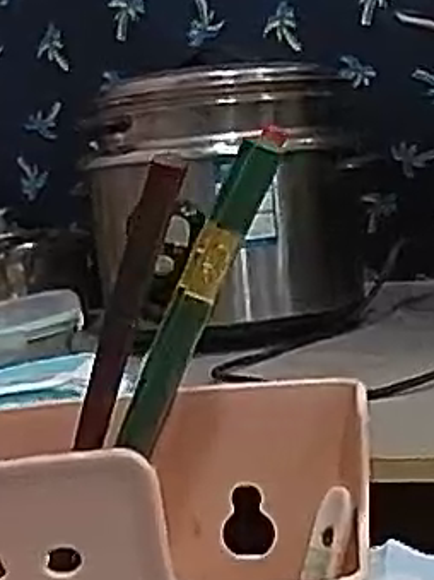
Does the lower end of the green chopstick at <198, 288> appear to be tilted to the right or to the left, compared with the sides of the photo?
to the left
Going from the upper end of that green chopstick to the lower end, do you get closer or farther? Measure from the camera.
farther
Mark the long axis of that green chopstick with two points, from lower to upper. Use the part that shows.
<130, 452> and <273, 128>
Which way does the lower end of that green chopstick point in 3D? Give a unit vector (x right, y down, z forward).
x=-0.38, y=0.91, z=0.16
